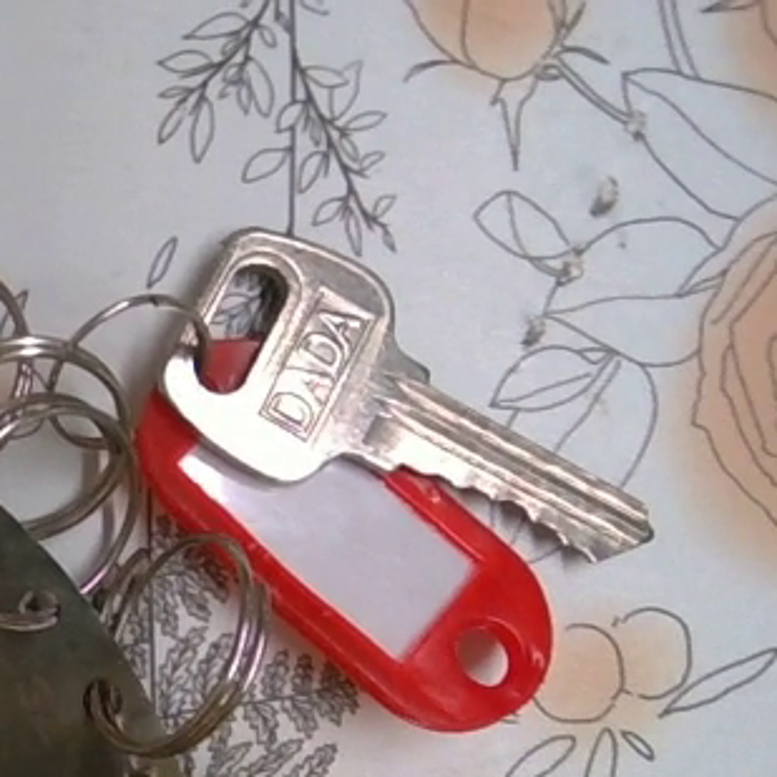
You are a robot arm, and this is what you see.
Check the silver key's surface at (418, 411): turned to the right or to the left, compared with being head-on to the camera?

To the right

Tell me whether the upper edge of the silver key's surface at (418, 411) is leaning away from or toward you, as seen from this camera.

Away from me

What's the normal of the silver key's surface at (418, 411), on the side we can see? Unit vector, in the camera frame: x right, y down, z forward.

(0.37, -0.22, -0.90)

